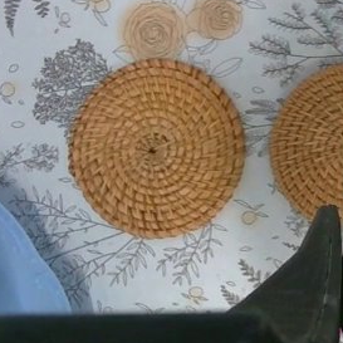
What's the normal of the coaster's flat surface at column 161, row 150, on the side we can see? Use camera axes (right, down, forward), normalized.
[-0.36, 0.04, -0.93]
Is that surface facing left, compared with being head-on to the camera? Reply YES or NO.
YES
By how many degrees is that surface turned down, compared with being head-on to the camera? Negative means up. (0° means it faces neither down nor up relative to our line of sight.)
0
